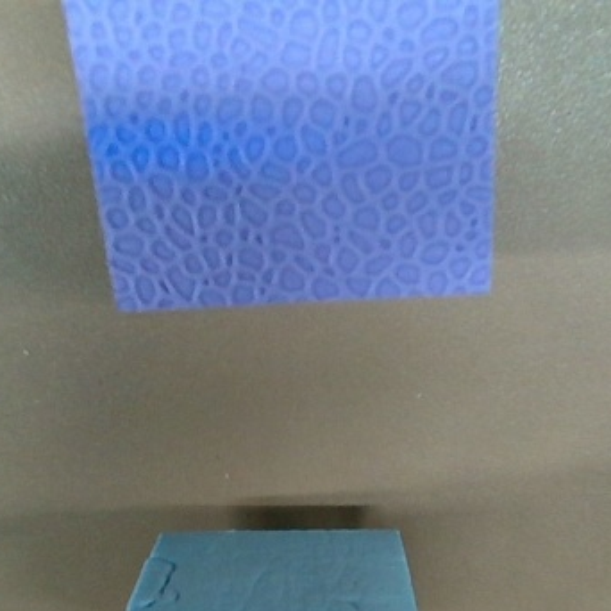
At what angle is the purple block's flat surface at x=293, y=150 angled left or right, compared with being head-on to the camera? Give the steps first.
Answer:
Normal (right, down, forward): [-0.06, 0.21, -0.98]
Result: 4° left.
